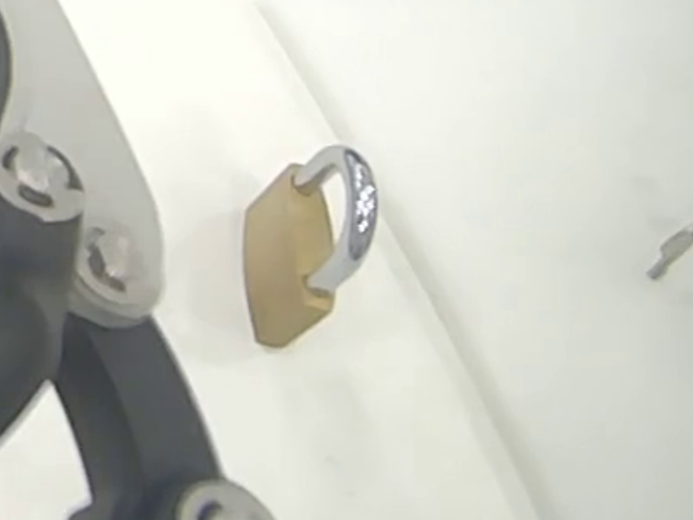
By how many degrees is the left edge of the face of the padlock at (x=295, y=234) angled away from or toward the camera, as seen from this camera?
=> 63° away
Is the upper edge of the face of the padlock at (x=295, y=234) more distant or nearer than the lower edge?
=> more distant
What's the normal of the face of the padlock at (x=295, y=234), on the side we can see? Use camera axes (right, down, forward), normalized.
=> [-0.86, -0.14, -0.48]
